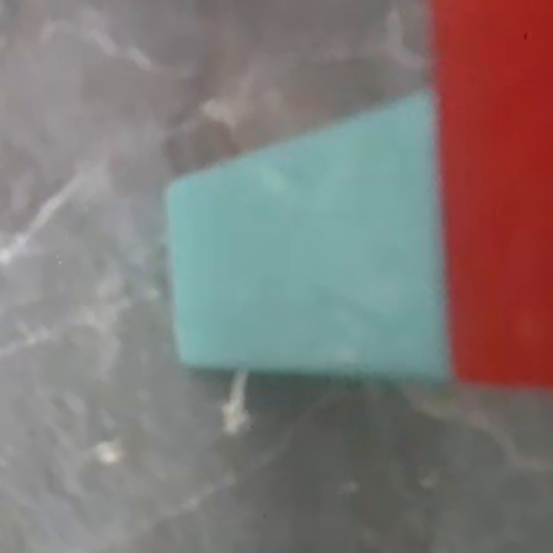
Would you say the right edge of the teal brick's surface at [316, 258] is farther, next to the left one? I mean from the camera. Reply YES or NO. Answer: NO
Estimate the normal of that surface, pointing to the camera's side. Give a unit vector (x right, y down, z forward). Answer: (-0.89, 0.12, -0.44)
